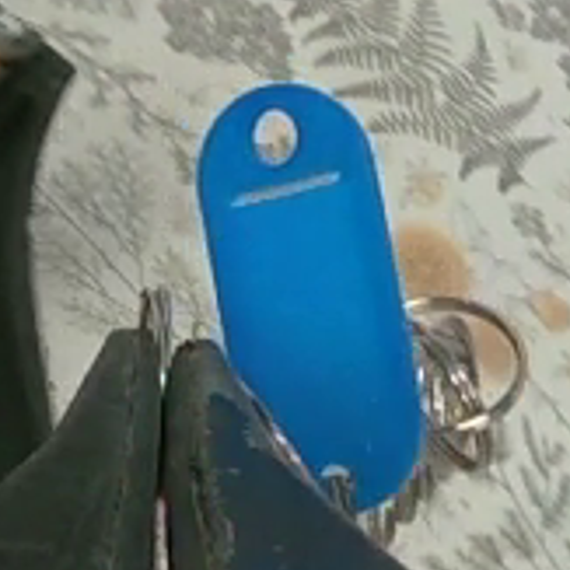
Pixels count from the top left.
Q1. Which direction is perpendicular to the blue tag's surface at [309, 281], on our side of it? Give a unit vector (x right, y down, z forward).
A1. (-0.12, -0.01, -0.99)

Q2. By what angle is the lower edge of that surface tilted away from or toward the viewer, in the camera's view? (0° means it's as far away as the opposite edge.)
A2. 1° toward

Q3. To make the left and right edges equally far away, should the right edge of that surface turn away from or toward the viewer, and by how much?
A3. turn it 6° away from the viewer

